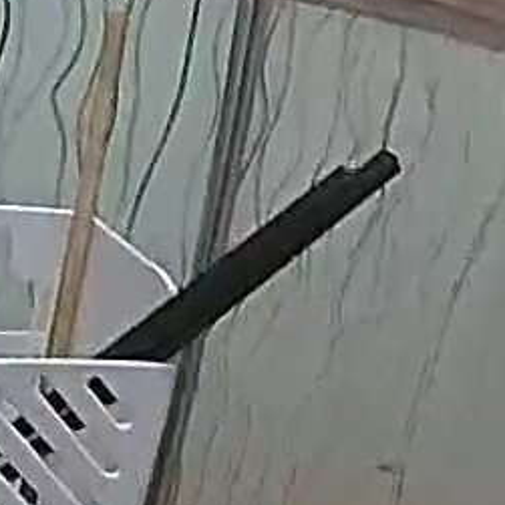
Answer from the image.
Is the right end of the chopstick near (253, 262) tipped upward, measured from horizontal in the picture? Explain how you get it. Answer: Ends: right (390, 151); left (114, 373)
Result: yes
